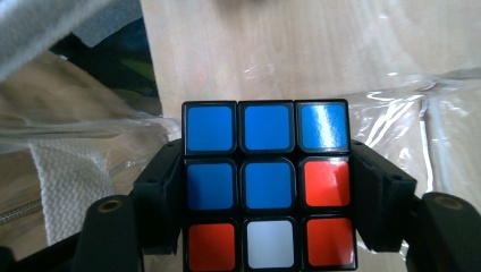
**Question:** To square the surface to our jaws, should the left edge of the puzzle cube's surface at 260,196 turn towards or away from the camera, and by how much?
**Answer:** 0°

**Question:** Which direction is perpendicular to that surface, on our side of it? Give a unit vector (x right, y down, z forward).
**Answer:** x=0.01, y=-0.13, z=-0.99

